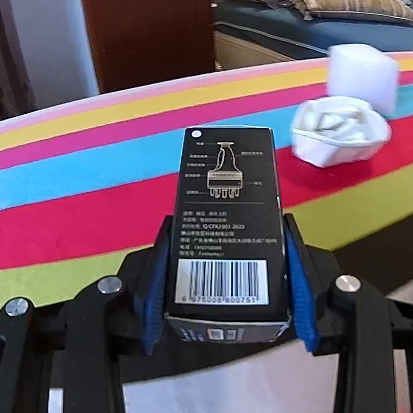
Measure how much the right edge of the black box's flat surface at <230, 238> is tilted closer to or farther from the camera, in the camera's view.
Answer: 0°
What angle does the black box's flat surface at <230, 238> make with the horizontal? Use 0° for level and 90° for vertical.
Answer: 13°
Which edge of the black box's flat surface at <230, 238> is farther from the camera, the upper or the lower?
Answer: the upper edge
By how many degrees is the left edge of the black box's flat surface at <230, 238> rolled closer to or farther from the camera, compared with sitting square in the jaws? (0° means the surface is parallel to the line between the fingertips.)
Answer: 0°
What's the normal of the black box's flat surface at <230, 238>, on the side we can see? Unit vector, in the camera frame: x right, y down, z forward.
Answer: [-0.05, -0.55, -0.83]
